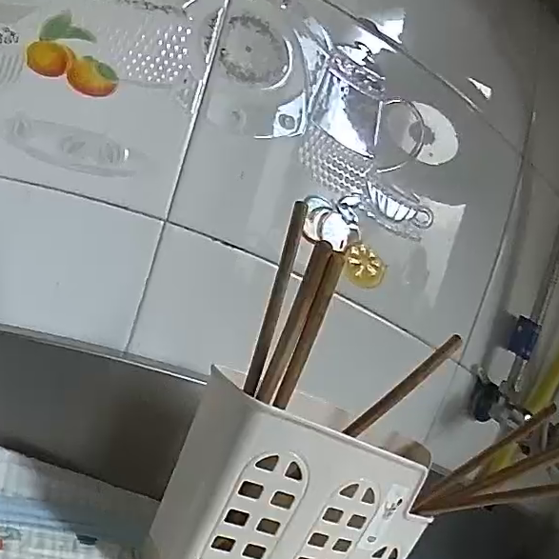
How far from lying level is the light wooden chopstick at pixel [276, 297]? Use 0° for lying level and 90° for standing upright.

83 degrees

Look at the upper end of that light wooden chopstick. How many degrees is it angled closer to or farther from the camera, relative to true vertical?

6 degrees closer

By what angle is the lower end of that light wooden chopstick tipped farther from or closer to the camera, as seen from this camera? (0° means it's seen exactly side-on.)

7 degrees farther

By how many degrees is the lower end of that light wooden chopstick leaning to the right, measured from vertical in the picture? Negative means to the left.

-16

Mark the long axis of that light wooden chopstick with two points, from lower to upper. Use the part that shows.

[247, 395] and [301, 200]

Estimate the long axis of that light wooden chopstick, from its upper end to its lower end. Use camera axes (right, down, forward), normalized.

(-0.30, 0.95, 0.09)

